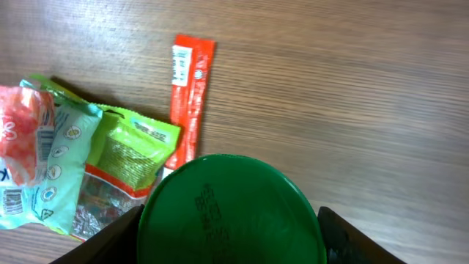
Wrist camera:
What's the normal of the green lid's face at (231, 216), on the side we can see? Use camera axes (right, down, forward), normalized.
[0.05, -0.28, -0.96]
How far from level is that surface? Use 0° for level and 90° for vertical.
33°
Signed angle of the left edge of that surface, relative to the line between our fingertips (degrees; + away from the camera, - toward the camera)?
-3
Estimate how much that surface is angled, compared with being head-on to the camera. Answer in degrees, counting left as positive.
-2
